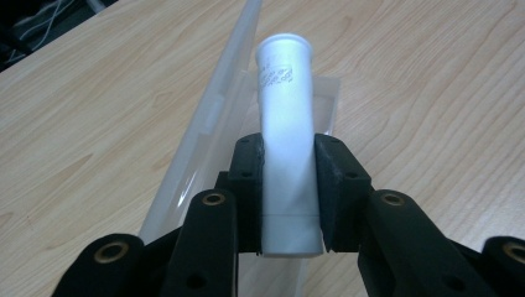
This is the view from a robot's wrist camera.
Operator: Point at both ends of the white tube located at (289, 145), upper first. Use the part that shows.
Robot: (285, 33) and (292, 256)
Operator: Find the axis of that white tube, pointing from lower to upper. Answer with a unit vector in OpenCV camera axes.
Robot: (0.00, -0.95, 0.30)
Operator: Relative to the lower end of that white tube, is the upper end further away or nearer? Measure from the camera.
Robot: further away
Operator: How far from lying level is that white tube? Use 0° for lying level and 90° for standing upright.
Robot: 11 deg
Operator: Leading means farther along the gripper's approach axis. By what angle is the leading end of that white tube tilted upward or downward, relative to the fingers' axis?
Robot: up by 55 deg
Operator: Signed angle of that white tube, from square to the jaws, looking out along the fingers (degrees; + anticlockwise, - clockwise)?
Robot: 0
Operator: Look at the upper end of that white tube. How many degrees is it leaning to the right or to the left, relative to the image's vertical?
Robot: left by 2 deg
